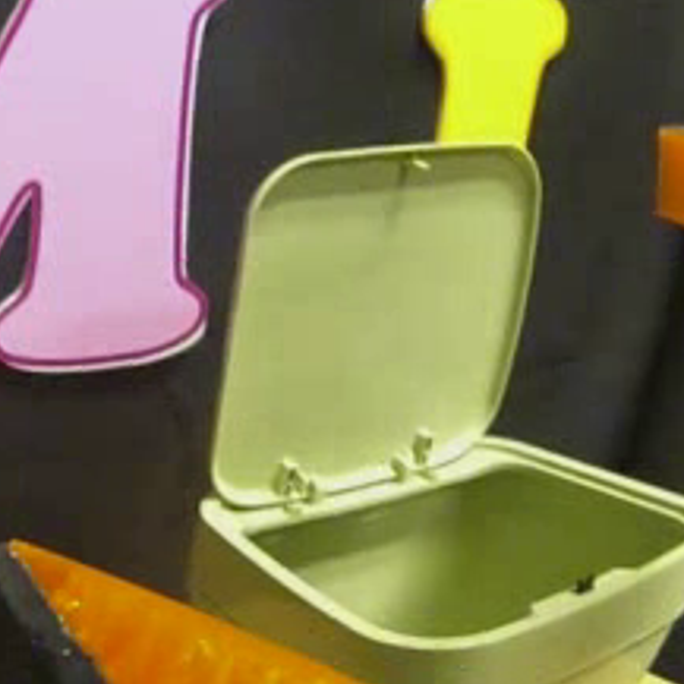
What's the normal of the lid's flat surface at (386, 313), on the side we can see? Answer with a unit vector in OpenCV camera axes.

[0.56, 0.29, -0.78]

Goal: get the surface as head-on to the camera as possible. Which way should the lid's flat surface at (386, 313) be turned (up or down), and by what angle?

Turn it up by 18°

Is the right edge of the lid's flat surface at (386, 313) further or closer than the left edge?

Further

